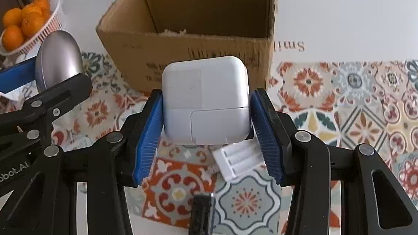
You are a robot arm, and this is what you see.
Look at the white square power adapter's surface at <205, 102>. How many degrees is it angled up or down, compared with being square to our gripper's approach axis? 34° up.
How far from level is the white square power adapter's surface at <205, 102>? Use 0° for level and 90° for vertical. 26°.
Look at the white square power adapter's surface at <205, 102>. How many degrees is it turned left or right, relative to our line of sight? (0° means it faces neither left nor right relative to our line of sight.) 10° left.
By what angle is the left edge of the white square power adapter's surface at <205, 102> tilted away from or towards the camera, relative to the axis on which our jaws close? 10° away from the camera.
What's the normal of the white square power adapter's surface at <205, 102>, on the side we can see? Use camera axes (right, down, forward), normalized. (-0.16, 0.03, -0.99)
